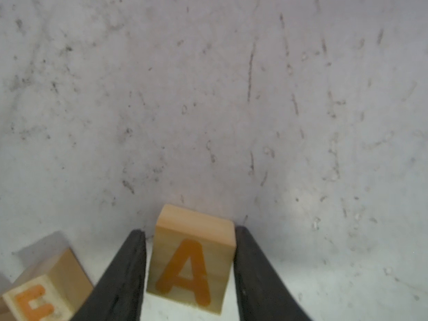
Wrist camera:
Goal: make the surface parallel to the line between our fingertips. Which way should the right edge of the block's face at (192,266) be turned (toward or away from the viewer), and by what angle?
Turn it away from the viewer by 4 degrees
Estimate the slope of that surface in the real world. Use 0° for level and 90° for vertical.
9 degrees
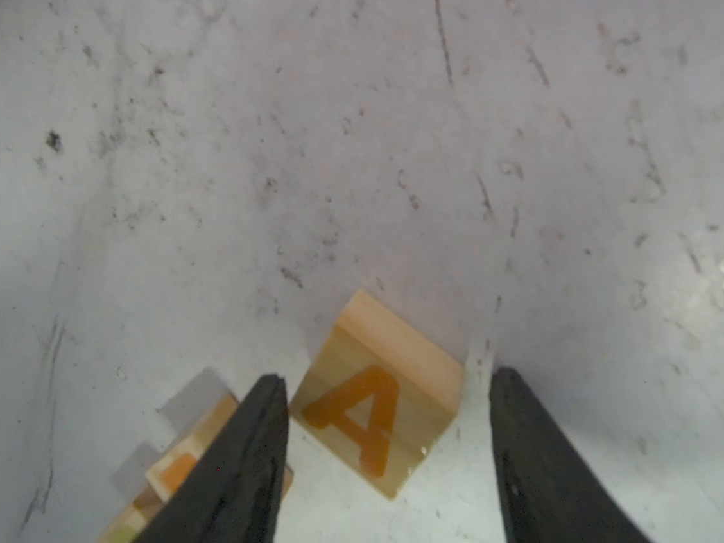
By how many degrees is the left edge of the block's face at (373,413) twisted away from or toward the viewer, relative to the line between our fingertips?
Away by 16 degrees
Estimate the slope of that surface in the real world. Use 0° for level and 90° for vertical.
4 degrees
